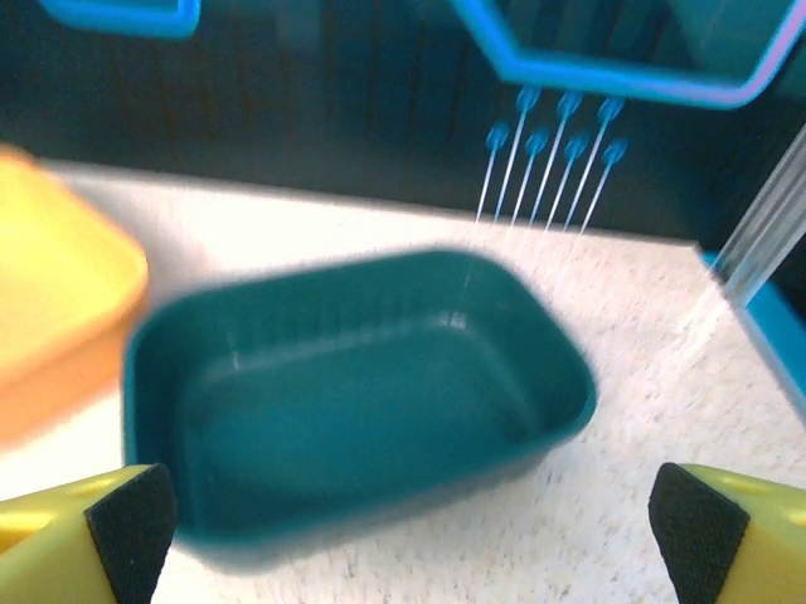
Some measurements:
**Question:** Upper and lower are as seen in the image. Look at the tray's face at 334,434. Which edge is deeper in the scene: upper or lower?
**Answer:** Upper

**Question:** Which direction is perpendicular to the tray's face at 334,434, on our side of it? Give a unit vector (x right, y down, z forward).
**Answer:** [0.10, -0.72, -0.69]

